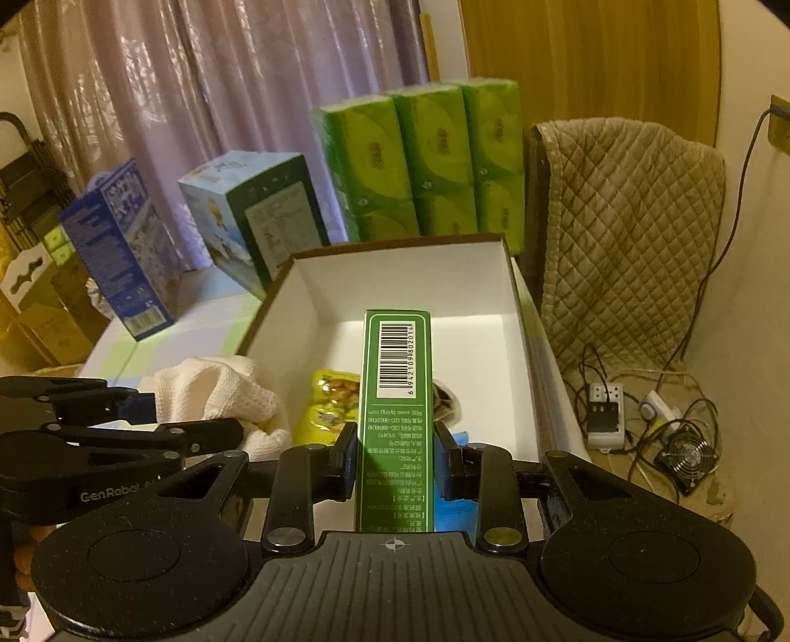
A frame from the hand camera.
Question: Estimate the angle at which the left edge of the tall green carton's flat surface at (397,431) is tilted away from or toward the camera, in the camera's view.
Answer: 1° toward

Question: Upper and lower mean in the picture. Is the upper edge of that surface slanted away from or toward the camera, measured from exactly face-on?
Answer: away

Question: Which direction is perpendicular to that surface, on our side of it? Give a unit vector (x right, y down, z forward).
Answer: [0.00, -0.52, -0.85]

